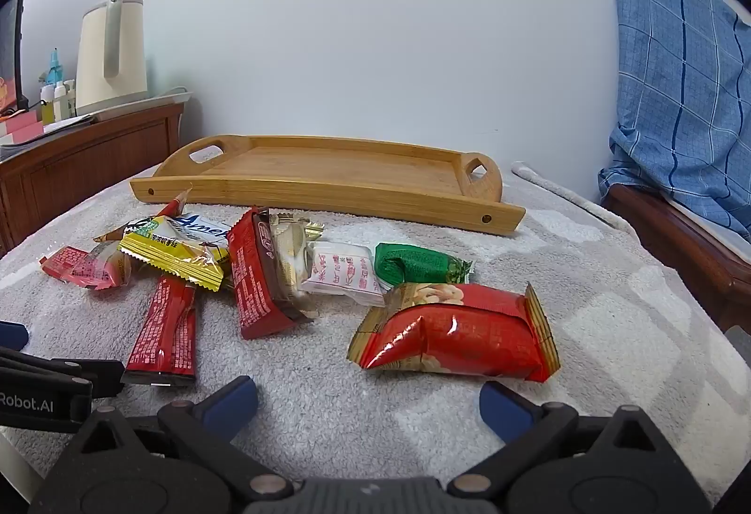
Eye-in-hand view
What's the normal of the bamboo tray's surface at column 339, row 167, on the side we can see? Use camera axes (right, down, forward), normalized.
[0.10, -0.89, -0.45]
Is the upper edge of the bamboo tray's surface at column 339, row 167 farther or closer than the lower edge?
Farther.
